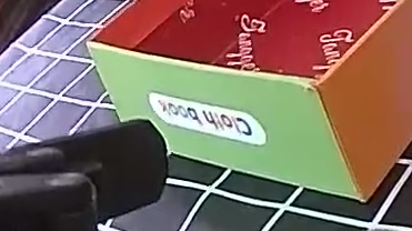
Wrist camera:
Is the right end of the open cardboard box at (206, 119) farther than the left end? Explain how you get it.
Ends: right (267, 133); left (145, 104)
Axis, left to right (right, down, forward): [0.67, 0.13, -0.73]
Result: No.
